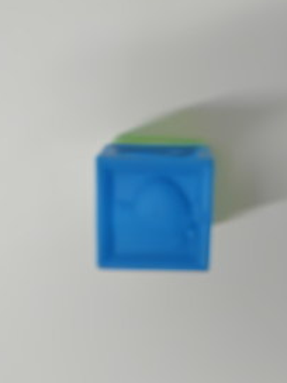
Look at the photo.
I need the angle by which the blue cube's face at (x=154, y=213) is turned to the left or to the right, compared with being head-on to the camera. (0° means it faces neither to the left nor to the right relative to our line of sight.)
0 degrees.

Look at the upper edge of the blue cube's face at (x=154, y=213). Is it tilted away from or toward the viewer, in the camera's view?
Toward.

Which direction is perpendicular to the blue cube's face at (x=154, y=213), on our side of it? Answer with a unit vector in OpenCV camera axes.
(-0.01, 0.16, -0.99)

